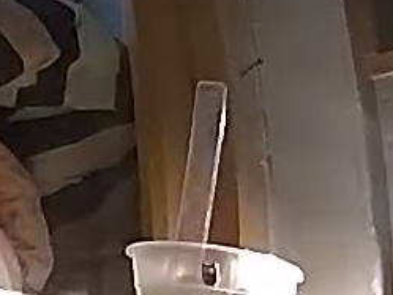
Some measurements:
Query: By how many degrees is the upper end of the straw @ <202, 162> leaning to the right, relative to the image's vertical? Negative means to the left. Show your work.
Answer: Ends: upper <213, 80>; lower <189, 244>
Result: 8
